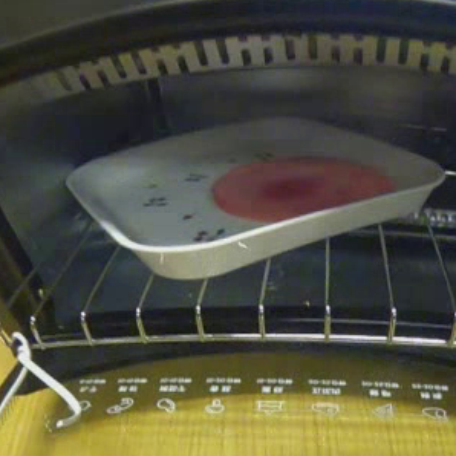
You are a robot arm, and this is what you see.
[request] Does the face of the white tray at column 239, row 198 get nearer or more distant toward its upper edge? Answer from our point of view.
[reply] more distant
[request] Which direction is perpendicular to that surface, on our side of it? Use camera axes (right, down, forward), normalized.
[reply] x=-0.09, y=-0.86, z=-0.51
